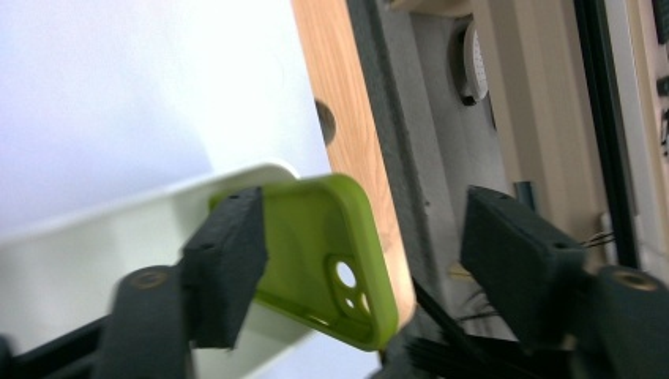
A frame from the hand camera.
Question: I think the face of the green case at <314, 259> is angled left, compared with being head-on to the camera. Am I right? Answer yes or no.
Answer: yes

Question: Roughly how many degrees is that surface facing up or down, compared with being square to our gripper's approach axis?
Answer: down by 11 degrees

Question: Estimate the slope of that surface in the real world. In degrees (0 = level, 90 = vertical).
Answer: 89 degrees

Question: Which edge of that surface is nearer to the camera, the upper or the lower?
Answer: upper

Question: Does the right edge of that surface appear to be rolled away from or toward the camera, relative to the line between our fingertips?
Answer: toward

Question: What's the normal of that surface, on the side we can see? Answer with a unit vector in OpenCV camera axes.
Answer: (-0.69, 0.33, -0.64)

